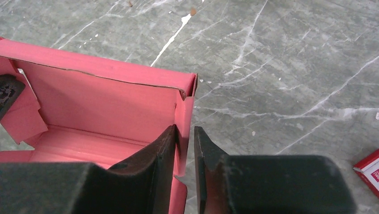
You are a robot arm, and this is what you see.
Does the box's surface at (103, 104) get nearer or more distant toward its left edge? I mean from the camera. more distant
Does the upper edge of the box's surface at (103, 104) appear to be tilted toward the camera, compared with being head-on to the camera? yes
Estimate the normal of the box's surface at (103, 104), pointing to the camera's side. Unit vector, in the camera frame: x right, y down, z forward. x=-0.13, y=0.60, z=-0.79
